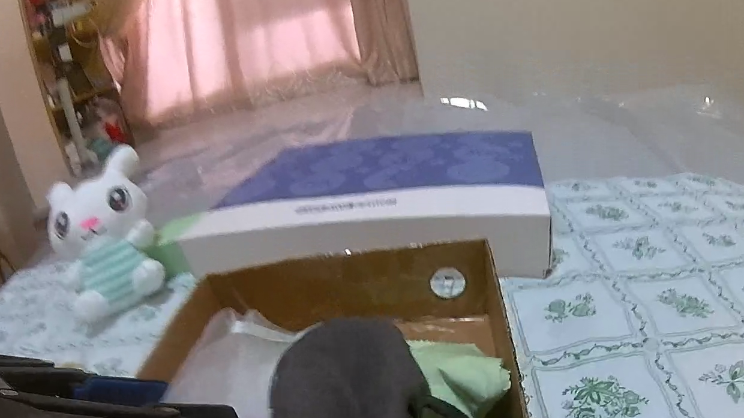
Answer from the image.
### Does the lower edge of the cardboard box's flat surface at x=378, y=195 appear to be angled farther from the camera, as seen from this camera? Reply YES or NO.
NO

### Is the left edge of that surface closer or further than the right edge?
further

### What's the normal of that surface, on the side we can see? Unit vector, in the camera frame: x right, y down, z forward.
(-0.18, -0.90, -0.39)

